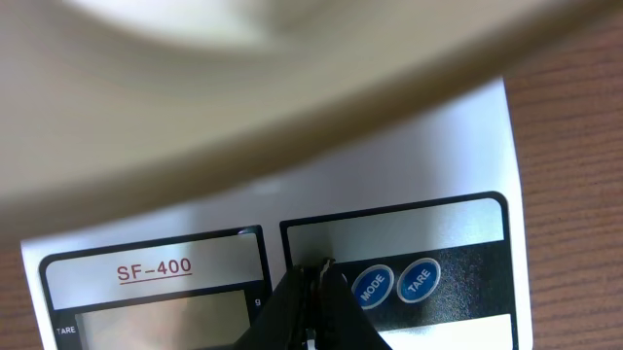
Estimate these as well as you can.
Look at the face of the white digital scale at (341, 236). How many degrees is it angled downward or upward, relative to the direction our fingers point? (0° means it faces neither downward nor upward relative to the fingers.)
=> Up by 21 degrees.
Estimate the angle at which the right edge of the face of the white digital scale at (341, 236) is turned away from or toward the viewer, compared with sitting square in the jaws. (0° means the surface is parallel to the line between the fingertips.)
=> Away by 1 degree.
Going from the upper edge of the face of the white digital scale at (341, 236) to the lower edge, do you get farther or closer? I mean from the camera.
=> Farther.
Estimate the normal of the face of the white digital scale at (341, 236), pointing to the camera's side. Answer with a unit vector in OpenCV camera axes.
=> [0.00, 0.08, -1.00]
